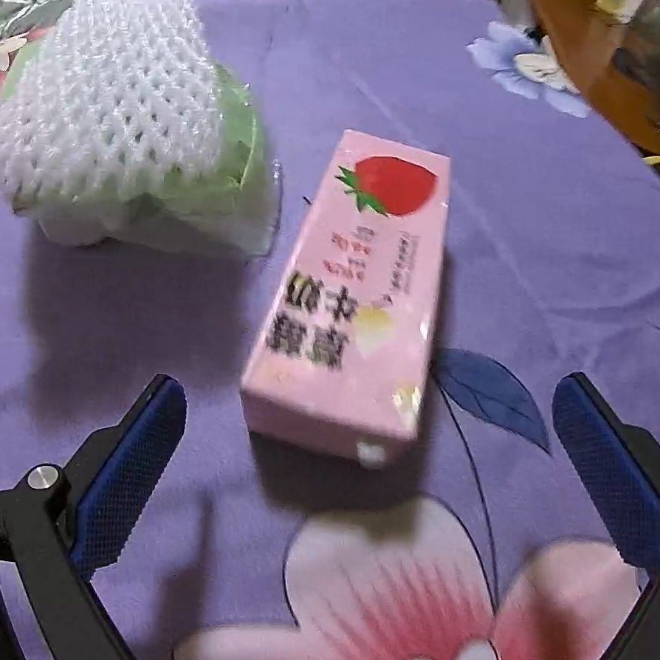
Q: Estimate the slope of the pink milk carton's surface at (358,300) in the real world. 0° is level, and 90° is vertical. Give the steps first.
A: Normal (right, down, forward): (0.11, -0.46, -0.88)
Up: (0.11, -0.49, -0.87)
Result: 2°
